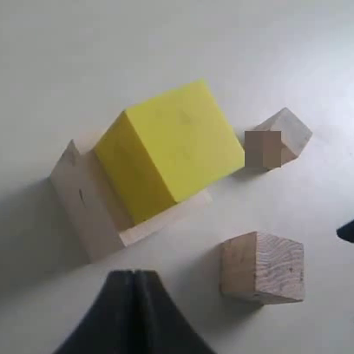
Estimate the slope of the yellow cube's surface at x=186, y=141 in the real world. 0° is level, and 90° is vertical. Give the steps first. Normal (right, down, forward): (0.45, -0.32, -0.83)
Up: (0.46, -0.32, -0.83)
Result: 0°
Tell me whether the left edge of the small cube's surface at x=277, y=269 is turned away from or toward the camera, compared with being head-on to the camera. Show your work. Normal (right, down, forward): (0.45, -0.31, -0.84)
Result: toward
